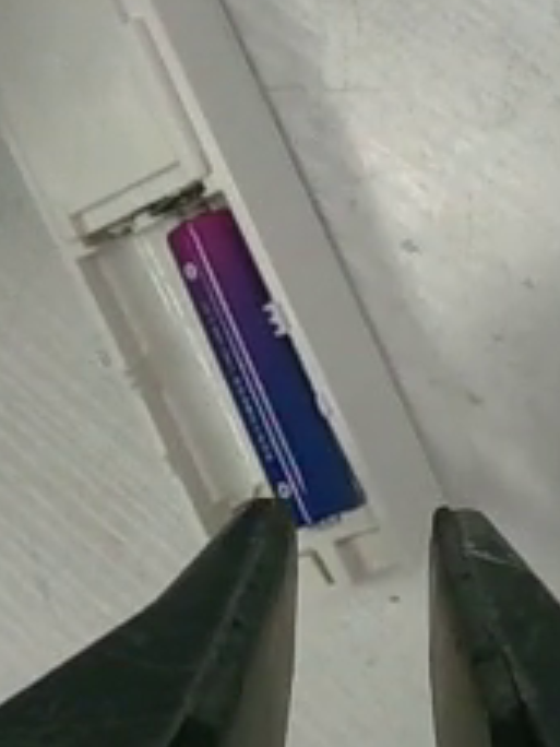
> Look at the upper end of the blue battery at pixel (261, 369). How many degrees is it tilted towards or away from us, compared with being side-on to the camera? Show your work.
Ends: upper (193, 218); lower (329, 519)
Axis, lower to upper (right, down, forward): (-0.41, -0.91, -0.05)
Result: 3 degrees towards
